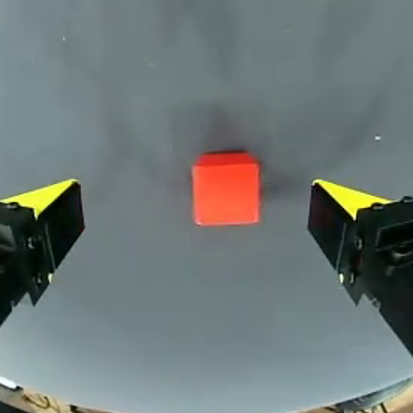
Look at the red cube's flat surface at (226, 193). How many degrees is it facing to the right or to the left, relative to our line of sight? 0°
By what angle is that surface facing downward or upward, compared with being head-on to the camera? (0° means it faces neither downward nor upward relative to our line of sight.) 18° down
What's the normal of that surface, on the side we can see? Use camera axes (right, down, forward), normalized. [-0.07, 0.35, -0.94]
